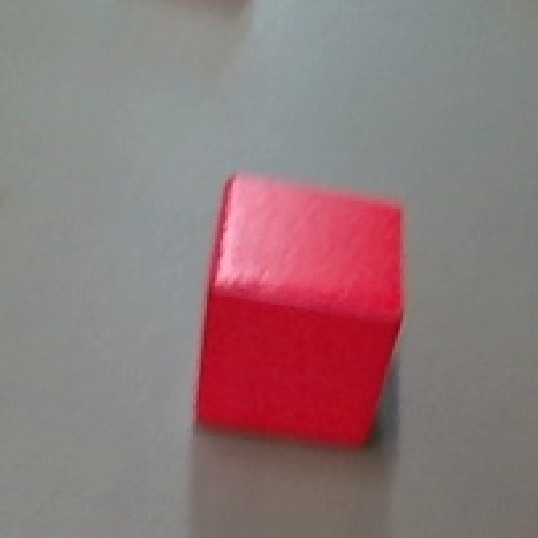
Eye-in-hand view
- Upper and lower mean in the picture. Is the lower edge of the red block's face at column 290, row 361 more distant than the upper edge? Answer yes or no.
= yes
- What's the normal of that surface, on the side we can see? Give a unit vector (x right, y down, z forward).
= [-0.06, 0.52, -0.85]
